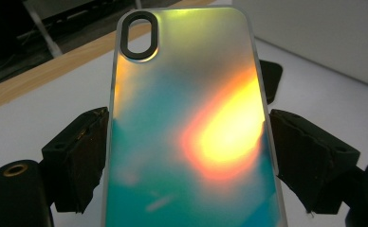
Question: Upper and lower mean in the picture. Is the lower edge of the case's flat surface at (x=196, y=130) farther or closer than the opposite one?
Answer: Closer

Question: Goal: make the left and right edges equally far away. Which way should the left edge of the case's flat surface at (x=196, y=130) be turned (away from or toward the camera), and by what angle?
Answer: Turn it away from the camera by 8 degrees

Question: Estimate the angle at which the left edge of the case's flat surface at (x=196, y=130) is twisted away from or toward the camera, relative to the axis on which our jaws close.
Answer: Toward by 1 degree

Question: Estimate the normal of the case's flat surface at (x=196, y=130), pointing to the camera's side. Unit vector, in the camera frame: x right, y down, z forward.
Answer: [0.08, -0.25, -0.96]

